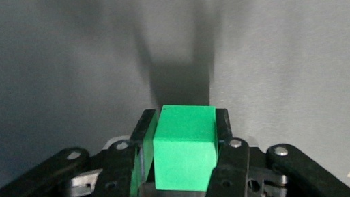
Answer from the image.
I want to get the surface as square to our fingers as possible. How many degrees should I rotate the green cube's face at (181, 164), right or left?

Turn it right by 3 degrees.

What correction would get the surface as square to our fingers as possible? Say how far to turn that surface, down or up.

Turn it up by 5 degrees.

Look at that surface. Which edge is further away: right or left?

Left.

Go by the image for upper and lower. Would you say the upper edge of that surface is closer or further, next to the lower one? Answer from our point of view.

Closer.

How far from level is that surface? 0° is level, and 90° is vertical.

6 degrees.

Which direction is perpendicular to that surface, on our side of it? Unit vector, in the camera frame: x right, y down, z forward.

(-0.15, 0.40, -0.90)

